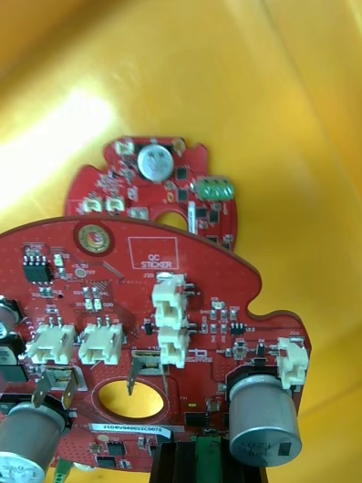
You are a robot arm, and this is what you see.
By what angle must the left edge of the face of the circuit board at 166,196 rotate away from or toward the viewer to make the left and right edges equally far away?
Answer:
turn it 5 degrees away from the viewer
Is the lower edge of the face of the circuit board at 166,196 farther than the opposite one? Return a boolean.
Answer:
true
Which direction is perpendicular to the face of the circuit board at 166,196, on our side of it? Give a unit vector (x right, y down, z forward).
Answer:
(0.12, 0.26, -0.96)
